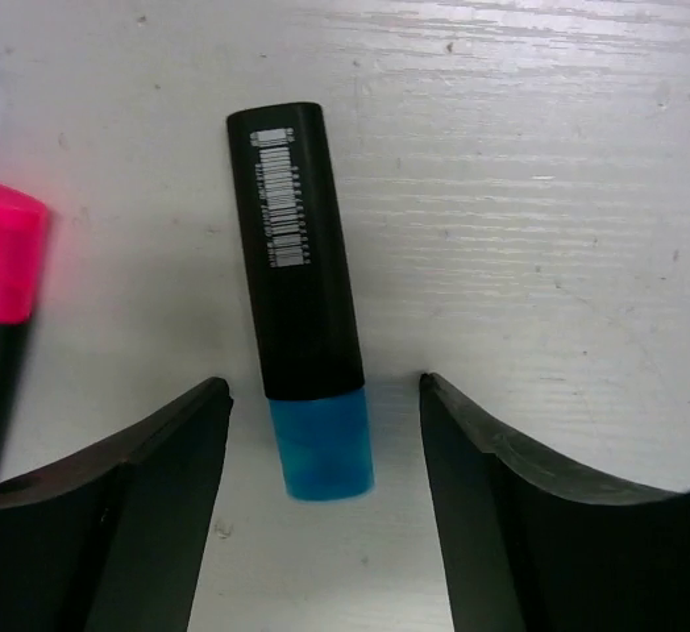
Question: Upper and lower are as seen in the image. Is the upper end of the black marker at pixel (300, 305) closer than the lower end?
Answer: Yes.

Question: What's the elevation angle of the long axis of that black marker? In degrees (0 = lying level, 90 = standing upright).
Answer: 4°.

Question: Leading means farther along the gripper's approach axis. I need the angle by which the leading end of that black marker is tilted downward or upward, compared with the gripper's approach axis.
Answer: Up by 52°.

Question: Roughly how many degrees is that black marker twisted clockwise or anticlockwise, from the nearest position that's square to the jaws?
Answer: Anticlockwise by 9°.

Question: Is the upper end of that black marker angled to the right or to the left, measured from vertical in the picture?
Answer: Left.

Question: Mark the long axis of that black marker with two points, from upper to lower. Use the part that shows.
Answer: (268, 106) and (332, 500)

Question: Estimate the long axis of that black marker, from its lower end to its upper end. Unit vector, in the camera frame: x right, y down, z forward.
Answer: (-0.14, -0.97, -0.20)

